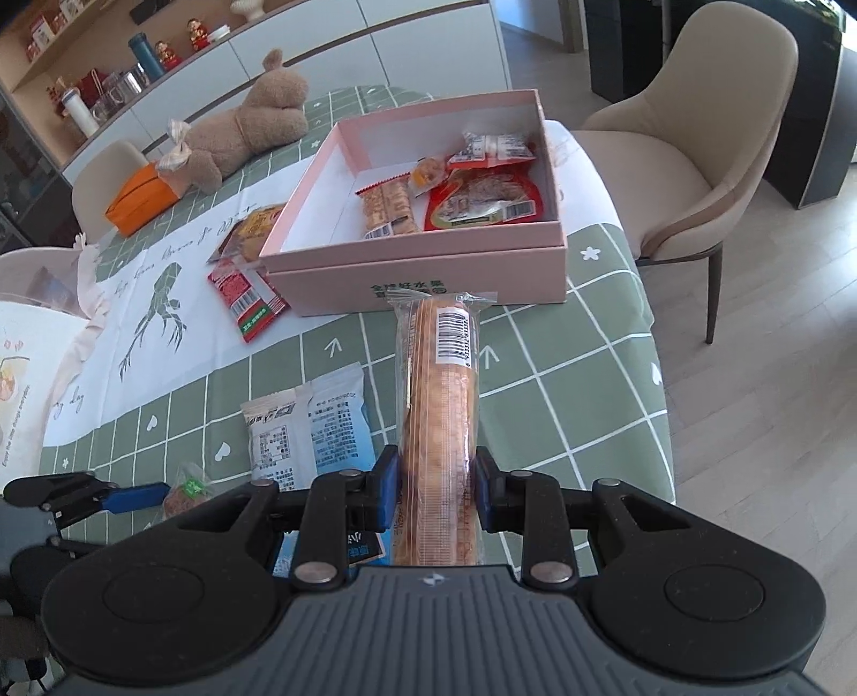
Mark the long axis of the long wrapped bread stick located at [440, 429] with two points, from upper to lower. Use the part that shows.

[444, 290] and [436, 567]

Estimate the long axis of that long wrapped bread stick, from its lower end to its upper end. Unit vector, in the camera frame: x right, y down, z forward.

(0.04, -0.86, 0.51)

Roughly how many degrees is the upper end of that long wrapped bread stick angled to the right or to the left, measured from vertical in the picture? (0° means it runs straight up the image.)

To the right by 2°

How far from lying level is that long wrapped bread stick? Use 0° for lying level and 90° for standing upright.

1°

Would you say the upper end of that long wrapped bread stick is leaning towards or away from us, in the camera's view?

Away from us

